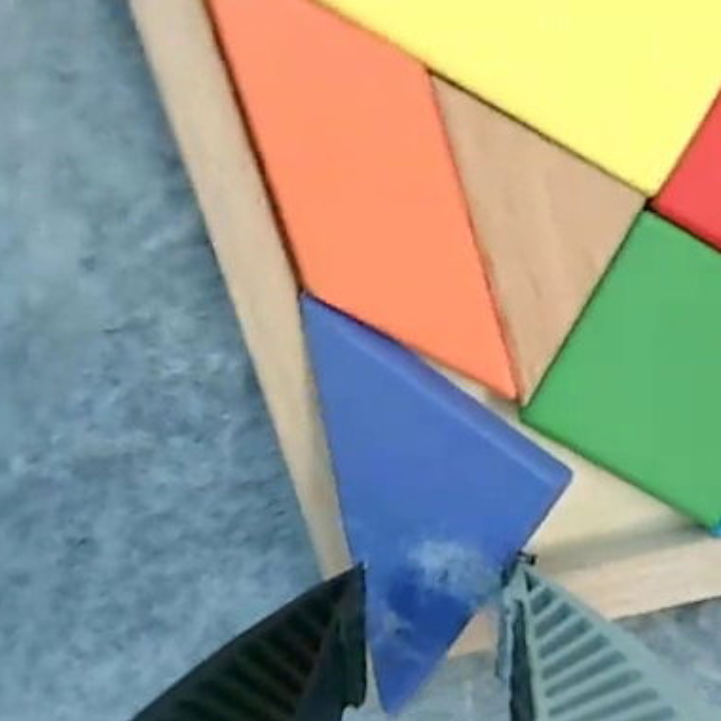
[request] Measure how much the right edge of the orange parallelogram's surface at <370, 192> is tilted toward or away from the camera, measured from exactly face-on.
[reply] Toward the camera by 7 degrees
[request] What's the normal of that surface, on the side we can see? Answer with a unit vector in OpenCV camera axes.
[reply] (-0.13, 0.15, -0.98)
